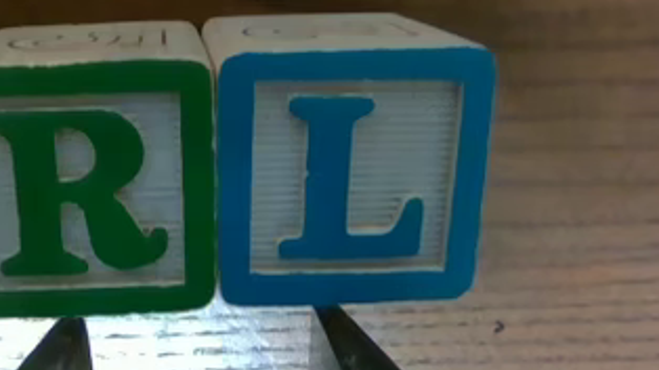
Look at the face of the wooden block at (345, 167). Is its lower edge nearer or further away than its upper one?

further away

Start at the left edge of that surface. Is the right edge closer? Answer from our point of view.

no

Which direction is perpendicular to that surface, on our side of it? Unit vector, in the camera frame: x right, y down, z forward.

(0.23, 0.35, -0.91)

